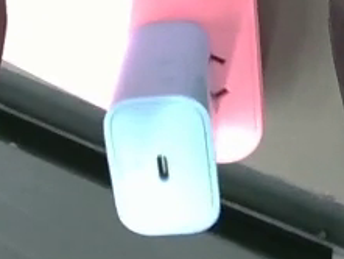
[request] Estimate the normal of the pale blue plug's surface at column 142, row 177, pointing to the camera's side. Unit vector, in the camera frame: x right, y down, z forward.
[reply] x=-0.12, y=0.60, z=-0.79
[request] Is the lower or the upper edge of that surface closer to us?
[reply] The upper edge.
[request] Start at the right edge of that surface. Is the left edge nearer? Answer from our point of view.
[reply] No.
